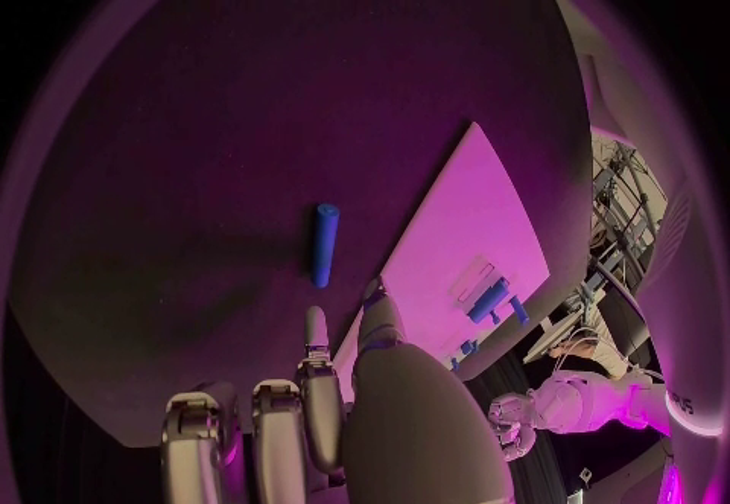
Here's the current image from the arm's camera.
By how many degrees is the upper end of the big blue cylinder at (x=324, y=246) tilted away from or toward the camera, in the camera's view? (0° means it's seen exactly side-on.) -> 37 degrees toward the camera
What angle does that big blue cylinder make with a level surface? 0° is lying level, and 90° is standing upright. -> 3 degrees
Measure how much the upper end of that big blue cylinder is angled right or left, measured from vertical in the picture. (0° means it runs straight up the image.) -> 7 degrees right
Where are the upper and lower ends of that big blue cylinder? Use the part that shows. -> (x=329, y=204) and (x=319, y=287)
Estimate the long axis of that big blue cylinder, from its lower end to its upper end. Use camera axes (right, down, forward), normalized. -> [0.26, -0.78, -0.57]
